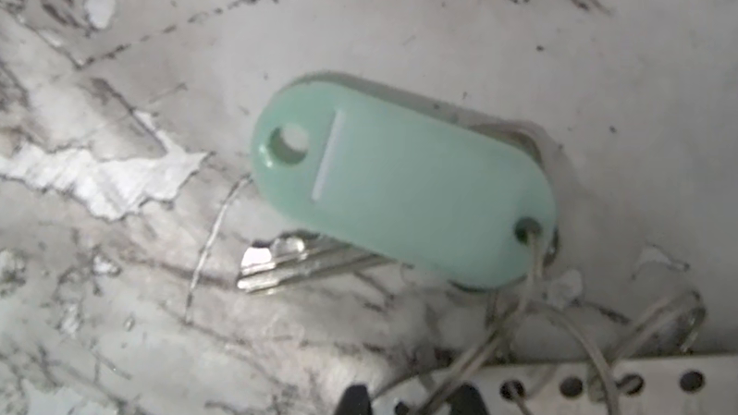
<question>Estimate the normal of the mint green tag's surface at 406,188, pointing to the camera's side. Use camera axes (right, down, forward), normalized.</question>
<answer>(-0.07, 0.37, -0.92)</answer>
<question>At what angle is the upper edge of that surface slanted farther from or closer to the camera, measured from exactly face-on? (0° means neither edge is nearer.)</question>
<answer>closer to the camera by 20 deg</answer>
